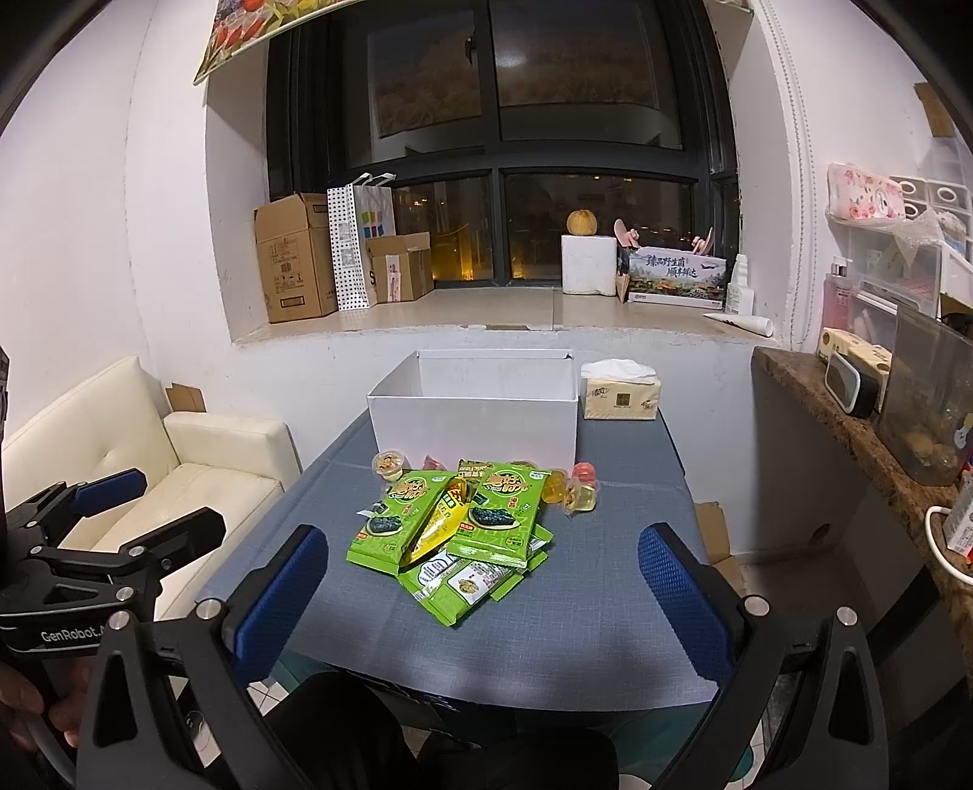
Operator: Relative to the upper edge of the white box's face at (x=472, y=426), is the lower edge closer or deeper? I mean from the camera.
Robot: Deeper.
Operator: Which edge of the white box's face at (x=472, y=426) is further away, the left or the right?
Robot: Left.
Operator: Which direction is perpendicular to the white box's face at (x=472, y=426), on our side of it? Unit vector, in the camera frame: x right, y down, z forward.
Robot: x=-0.18, y=0.43, z=-0.88
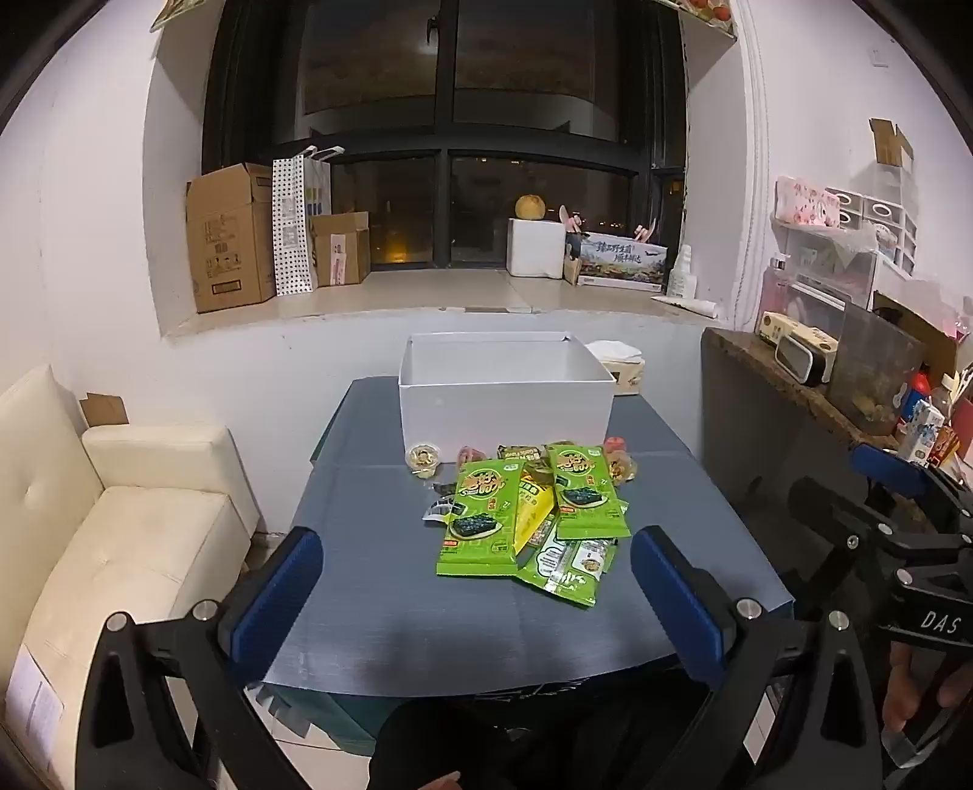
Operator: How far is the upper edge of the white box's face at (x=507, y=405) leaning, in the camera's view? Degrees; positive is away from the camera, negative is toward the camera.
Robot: -30
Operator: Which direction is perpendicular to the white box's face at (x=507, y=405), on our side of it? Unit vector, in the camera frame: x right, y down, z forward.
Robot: x=0.12, y=0.47, z=-0.87
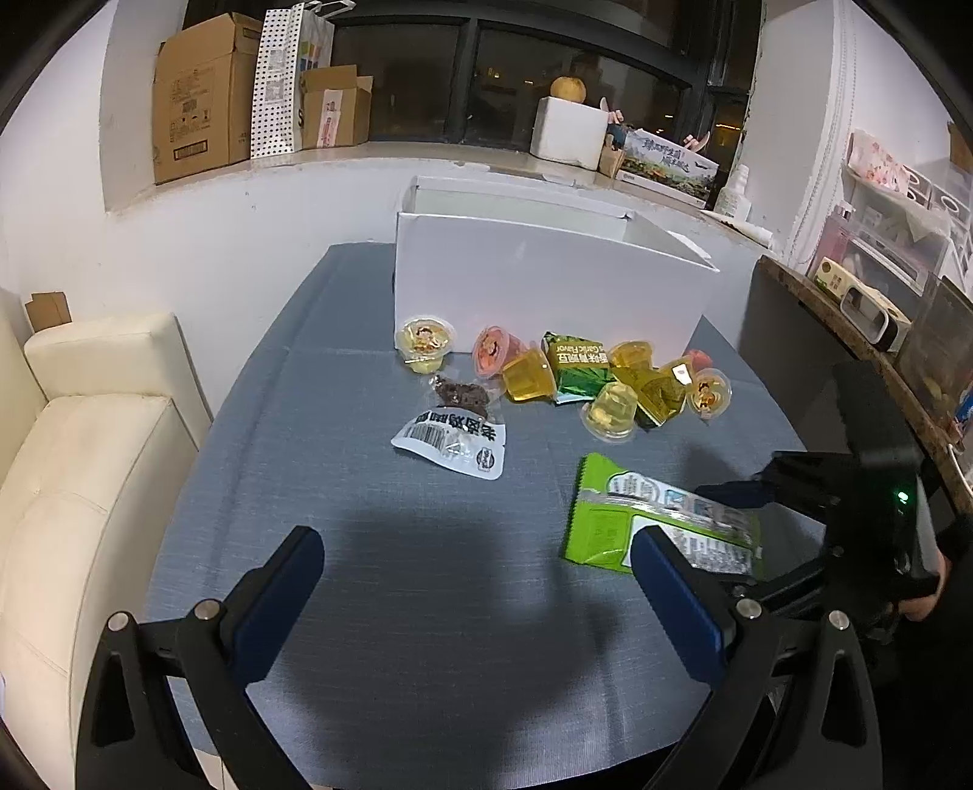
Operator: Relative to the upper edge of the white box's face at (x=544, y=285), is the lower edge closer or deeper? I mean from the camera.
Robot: Deeper.
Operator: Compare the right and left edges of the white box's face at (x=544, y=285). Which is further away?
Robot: Right.
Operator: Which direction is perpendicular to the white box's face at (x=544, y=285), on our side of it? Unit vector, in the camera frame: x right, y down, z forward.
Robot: x=0.10, y=0.68, z=-0.73
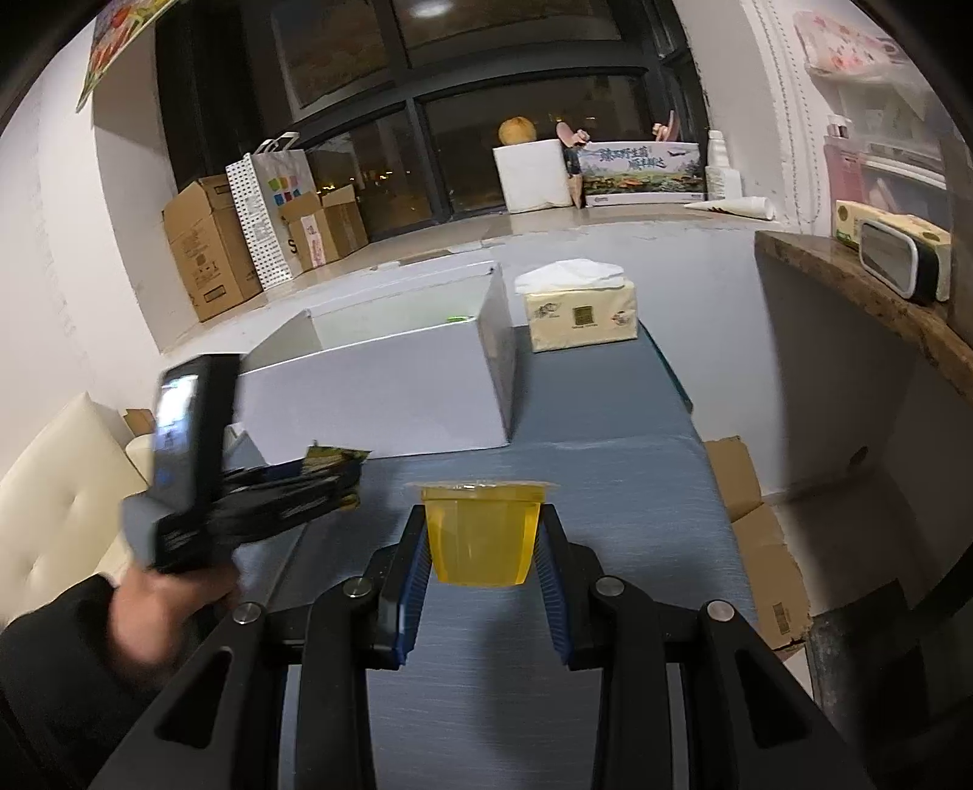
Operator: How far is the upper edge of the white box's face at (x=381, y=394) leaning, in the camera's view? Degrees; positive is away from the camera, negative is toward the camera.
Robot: -36
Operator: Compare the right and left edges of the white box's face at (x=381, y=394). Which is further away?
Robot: Left.
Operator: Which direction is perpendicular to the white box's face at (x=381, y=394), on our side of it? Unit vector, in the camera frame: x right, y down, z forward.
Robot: x=-0.10, y=0.55, z=-0.83
